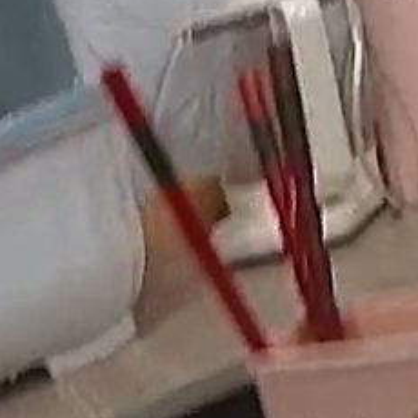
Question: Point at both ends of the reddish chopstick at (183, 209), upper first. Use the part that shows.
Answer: (108, 65) and (261, 353)

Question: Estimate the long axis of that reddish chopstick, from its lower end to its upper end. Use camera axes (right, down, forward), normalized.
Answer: [-0.47, -0.86, -0.19]

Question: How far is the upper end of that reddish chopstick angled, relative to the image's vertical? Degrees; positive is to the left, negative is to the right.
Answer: 28

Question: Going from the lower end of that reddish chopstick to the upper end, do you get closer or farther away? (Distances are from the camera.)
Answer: Closer.

